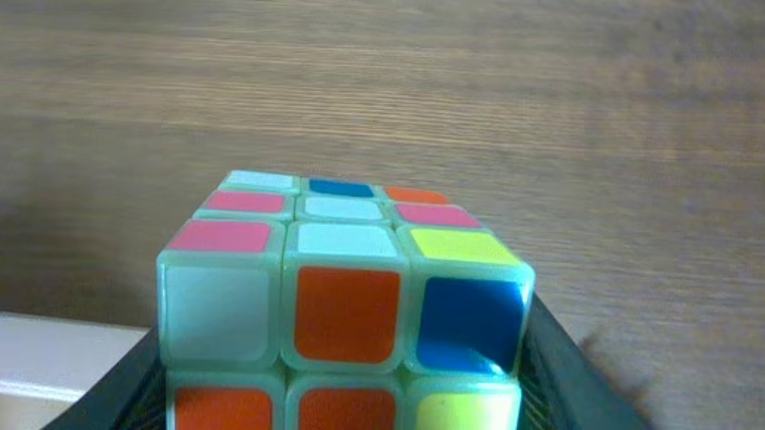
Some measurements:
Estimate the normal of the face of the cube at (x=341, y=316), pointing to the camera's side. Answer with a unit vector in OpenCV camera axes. [0.19, 0.26, -0.95]
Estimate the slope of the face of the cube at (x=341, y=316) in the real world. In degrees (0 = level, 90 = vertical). 14 deg.
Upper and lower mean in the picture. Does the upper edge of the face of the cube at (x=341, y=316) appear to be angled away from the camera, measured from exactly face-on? Nope.
